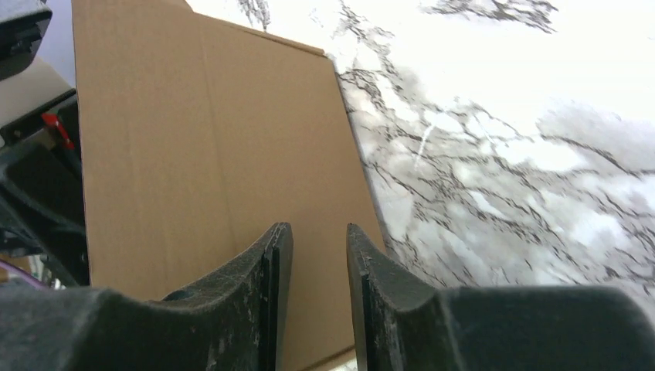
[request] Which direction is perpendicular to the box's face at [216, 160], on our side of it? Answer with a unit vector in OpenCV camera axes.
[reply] [0.61, -0.30, -0.73]
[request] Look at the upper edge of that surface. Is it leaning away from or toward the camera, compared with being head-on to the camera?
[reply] Away.
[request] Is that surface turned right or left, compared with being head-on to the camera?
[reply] Right.
